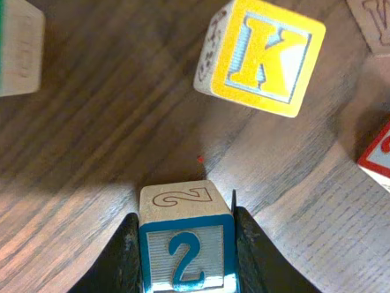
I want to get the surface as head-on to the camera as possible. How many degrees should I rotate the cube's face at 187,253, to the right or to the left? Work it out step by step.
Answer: Normal (right, down, forward): (0.11, 0.12, -0.99)
Result: turn it 5° to the left
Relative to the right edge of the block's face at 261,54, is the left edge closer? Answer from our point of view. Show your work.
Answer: Normal (right, down, forward): (0.17, 0.23, -0.96)
Result: yes
